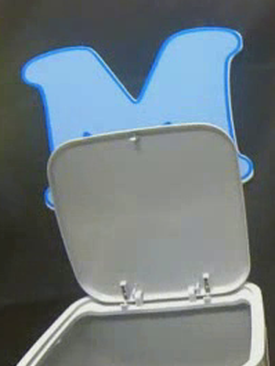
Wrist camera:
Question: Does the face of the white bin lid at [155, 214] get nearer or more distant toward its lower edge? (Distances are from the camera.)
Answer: more distant

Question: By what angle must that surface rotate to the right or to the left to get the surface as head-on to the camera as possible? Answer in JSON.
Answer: {"turn": "right", "degrees": 6}

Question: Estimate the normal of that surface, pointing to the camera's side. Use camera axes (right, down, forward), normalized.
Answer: (-0.14, 0.25, -0.96)

